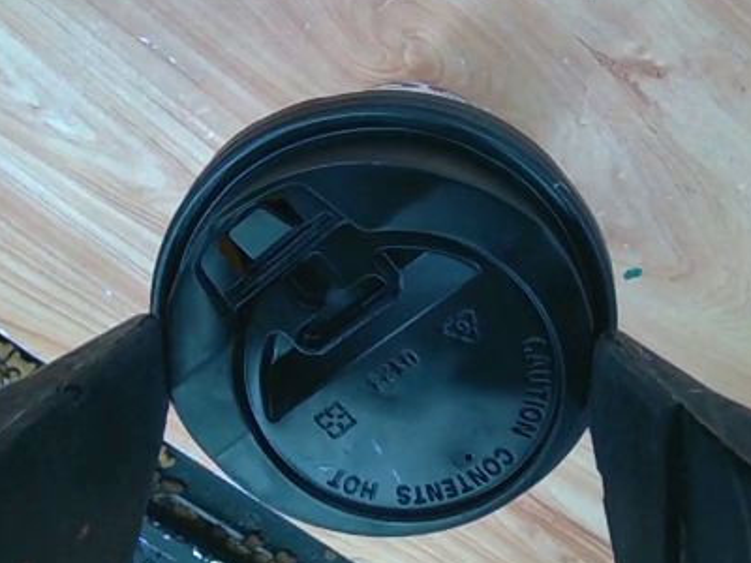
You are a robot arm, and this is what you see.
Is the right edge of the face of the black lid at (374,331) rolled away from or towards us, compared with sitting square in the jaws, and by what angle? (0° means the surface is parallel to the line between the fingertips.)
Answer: 0 degrees.
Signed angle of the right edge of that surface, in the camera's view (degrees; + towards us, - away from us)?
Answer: 4
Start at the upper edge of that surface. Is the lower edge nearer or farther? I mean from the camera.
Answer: Farther.
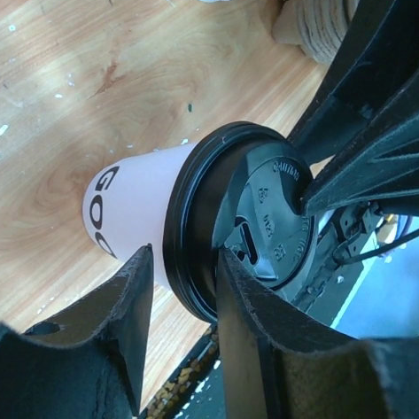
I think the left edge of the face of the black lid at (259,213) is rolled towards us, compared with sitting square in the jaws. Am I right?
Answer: Yes.
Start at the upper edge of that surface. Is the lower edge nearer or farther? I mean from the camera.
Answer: Farther.
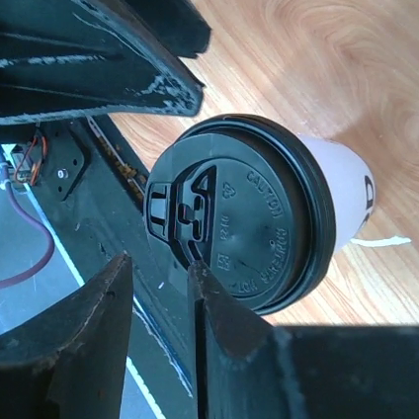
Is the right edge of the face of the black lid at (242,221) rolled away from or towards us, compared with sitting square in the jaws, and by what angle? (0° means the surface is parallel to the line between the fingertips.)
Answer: 41 degrees towards us.
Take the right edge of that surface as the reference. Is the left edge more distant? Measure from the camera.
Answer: Yes.
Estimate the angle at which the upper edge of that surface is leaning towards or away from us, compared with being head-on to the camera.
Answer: 12 degrees towards us.
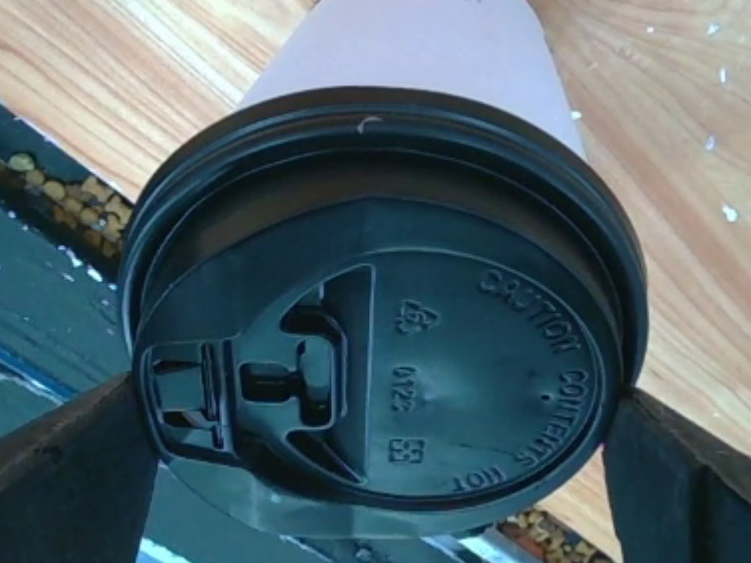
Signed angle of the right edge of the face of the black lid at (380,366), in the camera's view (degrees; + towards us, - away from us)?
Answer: 2
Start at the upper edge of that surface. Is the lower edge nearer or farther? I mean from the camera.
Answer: Farther.
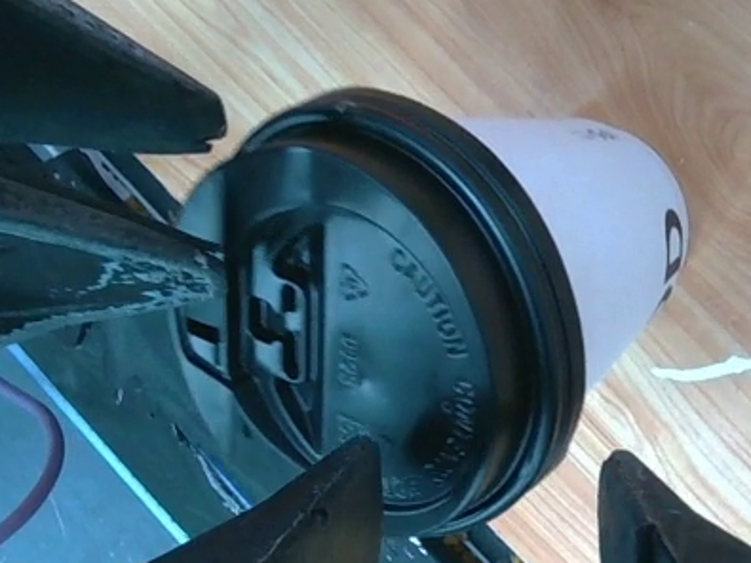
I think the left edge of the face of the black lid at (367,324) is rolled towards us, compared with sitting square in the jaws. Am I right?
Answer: No.
